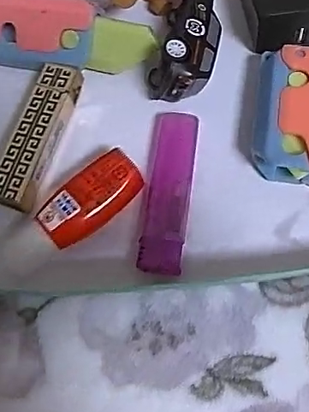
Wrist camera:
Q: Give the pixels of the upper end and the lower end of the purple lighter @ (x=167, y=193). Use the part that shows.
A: (x=176, y=112) and (x=157, y=274)
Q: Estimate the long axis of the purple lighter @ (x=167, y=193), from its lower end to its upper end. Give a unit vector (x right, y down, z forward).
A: (0.12, -0.92, 0.36)
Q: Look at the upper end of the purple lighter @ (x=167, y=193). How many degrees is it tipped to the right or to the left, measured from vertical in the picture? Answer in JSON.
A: {"direction": "right", "degrees": 7}
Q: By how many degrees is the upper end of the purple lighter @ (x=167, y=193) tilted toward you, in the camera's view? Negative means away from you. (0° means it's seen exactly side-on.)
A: -23
